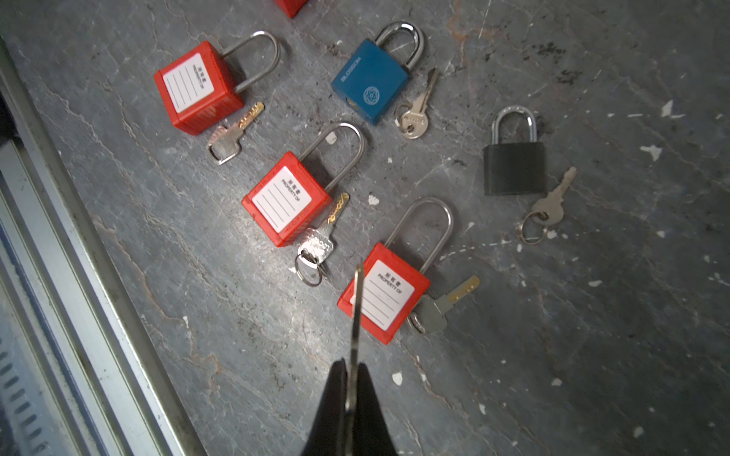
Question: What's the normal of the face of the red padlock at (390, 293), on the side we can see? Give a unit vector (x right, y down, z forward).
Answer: (-0.06, -0.01, -1.00)

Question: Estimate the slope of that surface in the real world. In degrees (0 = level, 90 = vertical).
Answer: 1 deg

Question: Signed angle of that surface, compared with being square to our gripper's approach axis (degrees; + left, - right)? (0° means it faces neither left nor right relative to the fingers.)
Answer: 8

